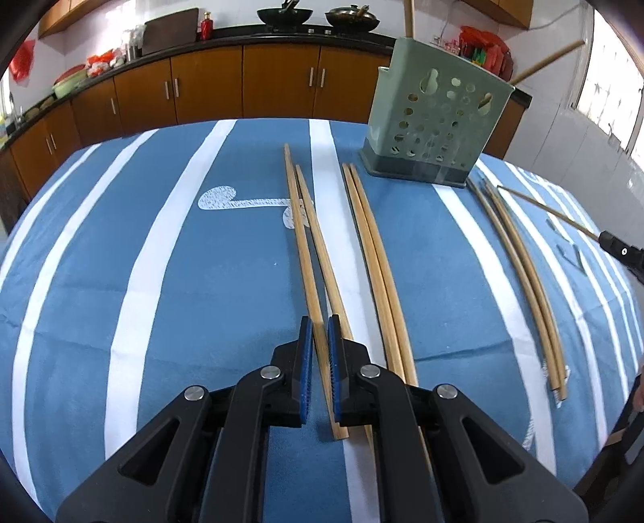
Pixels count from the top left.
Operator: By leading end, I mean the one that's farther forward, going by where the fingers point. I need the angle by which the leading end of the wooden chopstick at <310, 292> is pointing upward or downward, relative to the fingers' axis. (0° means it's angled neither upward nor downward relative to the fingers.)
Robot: 38 degrees up
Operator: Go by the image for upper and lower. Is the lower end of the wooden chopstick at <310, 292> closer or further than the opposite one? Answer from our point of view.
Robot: closer
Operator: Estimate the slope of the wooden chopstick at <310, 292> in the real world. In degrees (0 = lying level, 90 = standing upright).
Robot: 0 degrees
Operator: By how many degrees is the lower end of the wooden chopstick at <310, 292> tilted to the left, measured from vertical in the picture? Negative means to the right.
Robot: -10
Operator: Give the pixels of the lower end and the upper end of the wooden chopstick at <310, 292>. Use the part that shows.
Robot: <339, 439> and <286, 144>
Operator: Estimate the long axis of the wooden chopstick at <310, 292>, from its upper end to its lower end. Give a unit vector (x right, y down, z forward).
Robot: (0.18, 0.79, -0.59)
